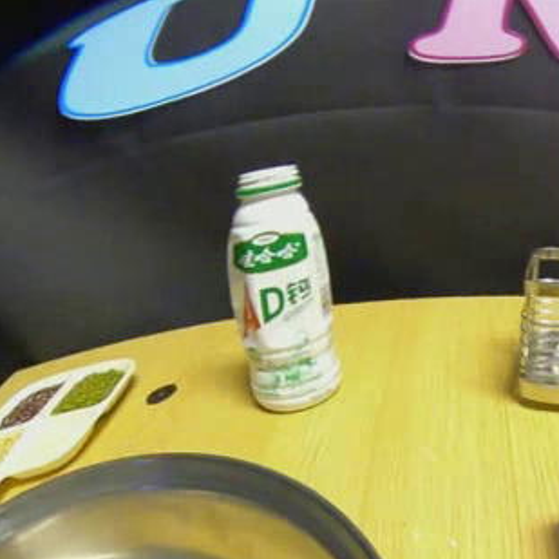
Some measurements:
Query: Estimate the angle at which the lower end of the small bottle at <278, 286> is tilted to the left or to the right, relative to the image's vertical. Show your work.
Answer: Ends: lower <301, 408>; upper <266, 168>
Result: 8 deg to the right
